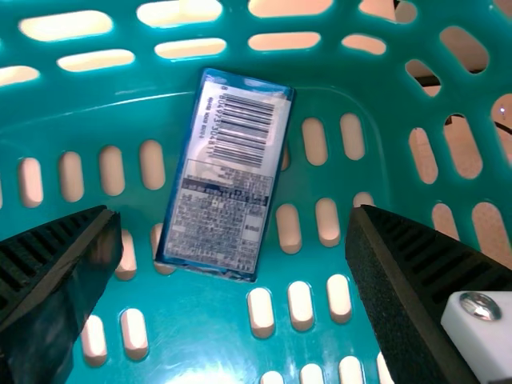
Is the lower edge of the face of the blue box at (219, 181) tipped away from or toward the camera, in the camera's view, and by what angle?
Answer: Toward the camera by 3 degrees.
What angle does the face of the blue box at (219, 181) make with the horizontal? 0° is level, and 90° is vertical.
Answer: 2 degrees.
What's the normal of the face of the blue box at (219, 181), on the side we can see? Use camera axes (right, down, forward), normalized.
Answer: [0.02, -0.01, -1.00]
